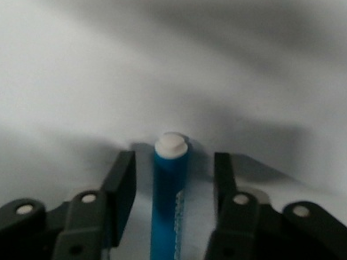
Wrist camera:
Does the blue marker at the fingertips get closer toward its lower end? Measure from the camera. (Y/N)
N

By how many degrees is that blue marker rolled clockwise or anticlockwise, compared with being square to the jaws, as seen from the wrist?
clockwise by 4 deg

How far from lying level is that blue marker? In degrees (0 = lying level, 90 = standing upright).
2 deg

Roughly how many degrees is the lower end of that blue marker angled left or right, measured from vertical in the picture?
left by 2 deg

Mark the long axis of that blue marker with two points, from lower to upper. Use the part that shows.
(165, 259) and (171, 133)

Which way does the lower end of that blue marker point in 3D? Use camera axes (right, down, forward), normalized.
[-0.03, 0.86, 0.51]

